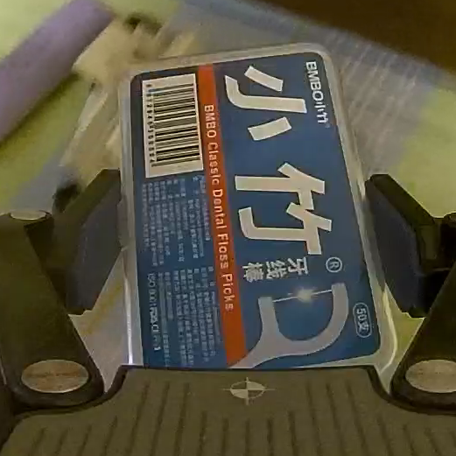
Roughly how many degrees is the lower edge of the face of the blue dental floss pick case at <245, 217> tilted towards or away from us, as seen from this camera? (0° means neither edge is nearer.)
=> Towards us by 20 degrees
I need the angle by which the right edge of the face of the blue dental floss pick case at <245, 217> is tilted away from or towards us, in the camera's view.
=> Towards us by 4 degrees
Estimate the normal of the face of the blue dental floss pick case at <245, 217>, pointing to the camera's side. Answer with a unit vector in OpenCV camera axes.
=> [-0.09, -0.33, -0.94]
